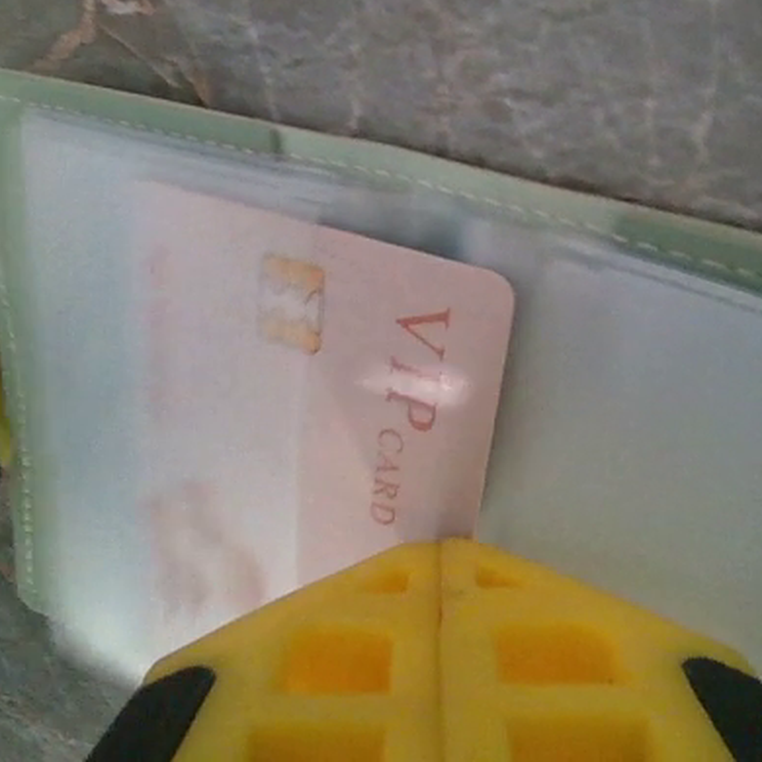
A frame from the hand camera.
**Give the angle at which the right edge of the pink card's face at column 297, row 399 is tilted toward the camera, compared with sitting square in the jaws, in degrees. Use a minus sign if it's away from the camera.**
28

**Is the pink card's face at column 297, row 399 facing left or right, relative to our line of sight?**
left

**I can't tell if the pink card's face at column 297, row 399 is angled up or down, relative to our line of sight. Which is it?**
down

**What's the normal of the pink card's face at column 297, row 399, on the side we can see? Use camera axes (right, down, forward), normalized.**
x=-0.53, y=0.36, z=-0.77

